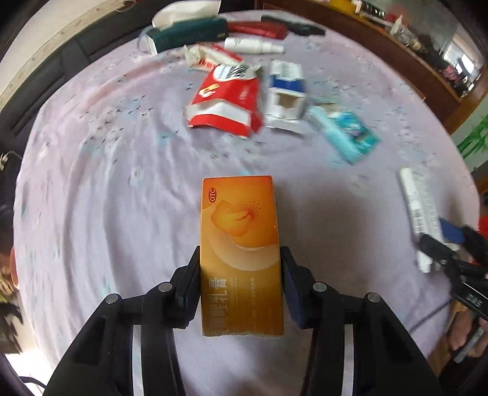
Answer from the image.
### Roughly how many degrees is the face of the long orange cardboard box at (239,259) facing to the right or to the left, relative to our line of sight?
2° to the left.

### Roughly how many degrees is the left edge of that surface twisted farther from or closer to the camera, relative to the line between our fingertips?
2° farther from the camera.

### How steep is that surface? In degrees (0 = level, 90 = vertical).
2°.

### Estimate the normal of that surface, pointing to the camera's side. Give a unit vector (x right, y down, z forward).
x=-0.01, y=-0.38, z=-0.93

